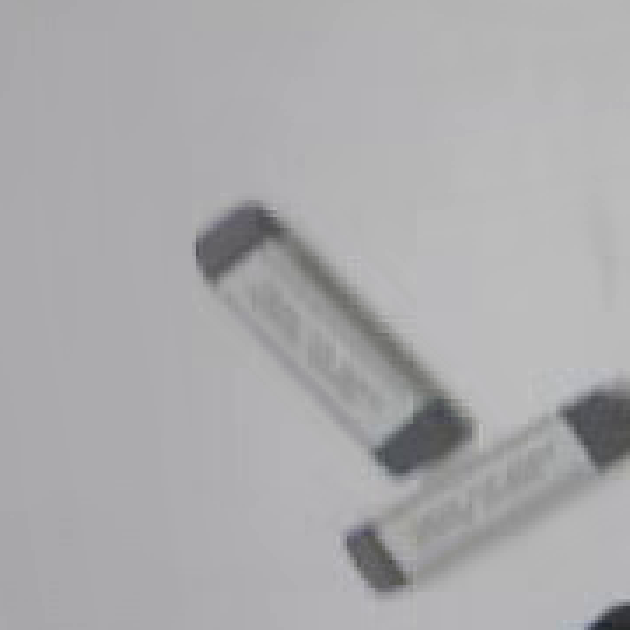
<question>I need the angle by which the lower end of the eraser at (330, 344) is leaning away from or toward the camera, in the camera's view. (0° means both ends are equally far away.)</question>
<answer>11° toward the camera.</answer>
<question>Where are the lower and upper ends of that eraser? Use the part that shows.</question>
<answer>(438, 462) and (216, 221)</answer>
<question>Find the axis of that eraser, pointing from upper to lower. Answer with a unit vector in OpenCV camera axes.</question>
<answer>x=0.62, y=0.76, z=-0.20</answer>
